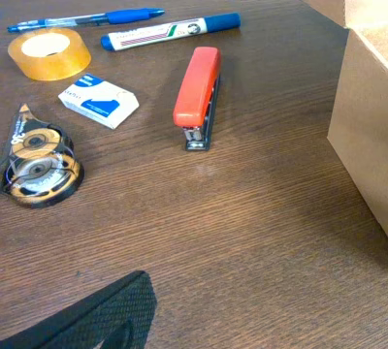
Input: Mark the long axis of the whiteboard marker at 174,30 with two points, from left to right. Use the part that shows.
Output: 101,44 and 240,18
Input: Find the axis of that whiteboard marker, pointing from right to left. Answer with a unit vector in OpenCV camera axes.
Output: [-0.94, 0.34, -0.02]
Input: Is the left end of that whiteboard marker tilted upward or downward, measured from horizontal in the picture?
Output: downward
